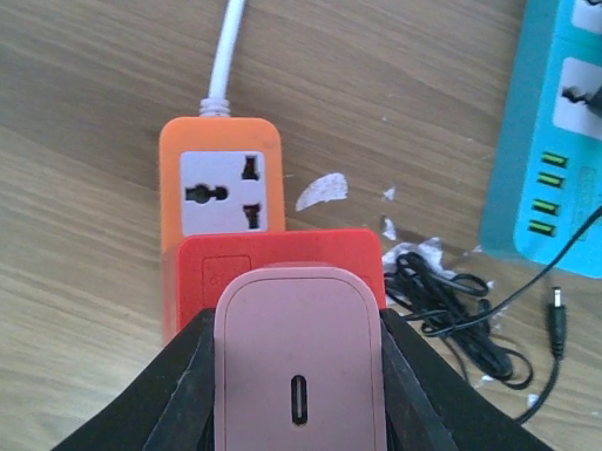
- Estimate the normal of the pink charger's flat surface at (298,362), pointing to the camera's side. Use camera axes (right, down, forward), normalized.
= [0.01, -0.11, -0.99]
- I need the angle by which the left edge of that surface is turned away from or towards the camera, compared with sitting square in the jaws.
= 0 degrees
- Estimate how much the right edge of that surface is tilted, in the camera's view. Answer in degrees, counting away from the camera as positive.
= 0
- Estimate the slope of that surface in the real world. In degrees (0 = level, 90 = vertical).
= 8 degrees
